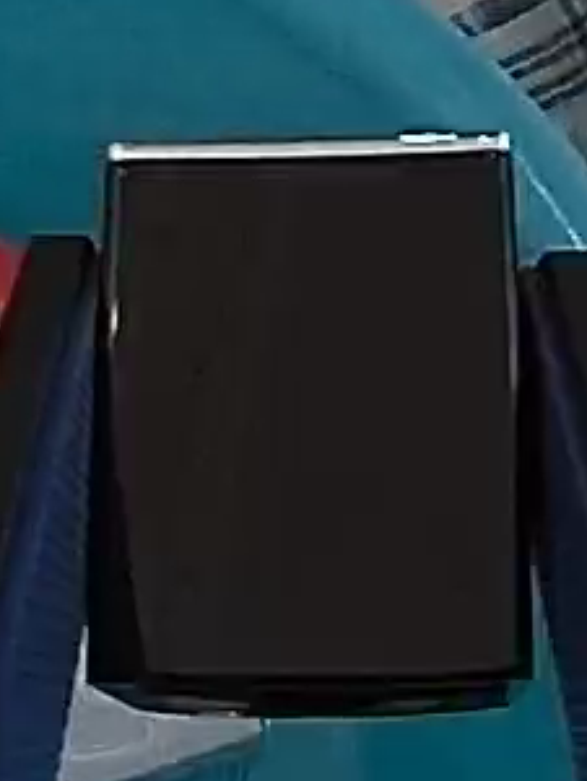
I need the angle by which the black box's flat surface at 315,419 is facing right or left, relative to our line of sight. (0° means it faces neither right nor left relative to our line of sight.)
3° left.
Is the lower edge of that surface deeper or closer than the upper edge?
Closer.
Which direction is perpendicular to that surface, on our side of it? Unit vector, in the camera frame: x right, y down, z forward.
[-0.06, -0.18, -0.98]
